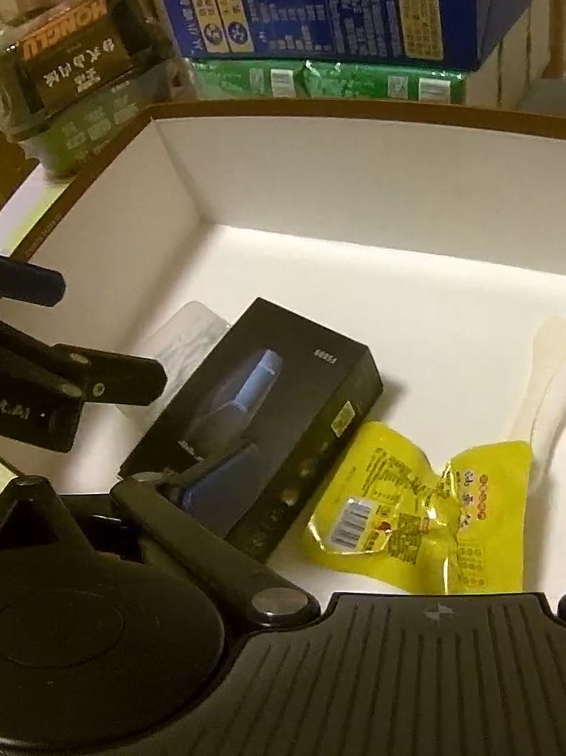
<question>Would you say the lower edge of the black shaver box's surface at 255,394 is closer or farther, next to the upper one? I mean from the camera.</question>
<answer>Closer.</answer>
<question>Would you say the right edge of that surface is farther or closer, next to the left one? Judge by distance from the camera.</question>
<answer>Closer.</answer>
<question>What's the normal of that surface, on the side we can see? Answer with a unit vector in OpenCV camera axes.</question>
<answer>(-0.31, -0.52, -0.80)</answer>
